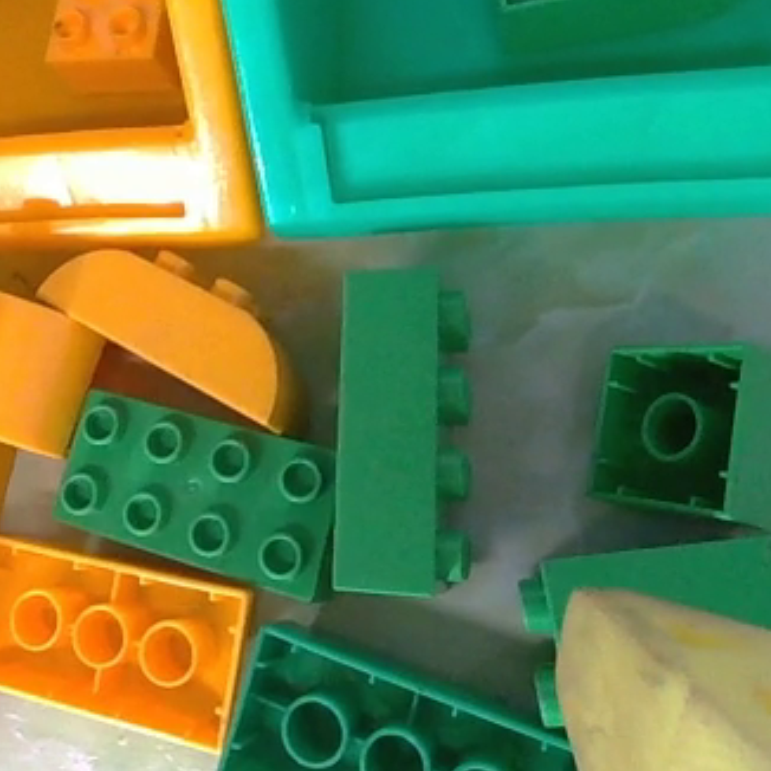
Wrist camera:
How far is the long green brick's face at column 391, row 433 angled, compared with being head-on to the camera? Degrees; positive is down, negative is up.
-8
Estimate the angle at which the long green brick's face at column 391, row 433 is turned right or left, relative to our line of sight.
left by 8 degrees
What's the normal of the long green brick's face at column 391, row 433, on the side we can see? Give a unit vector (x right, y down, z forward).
x=-0.14, y=-0.18, z=-0.97
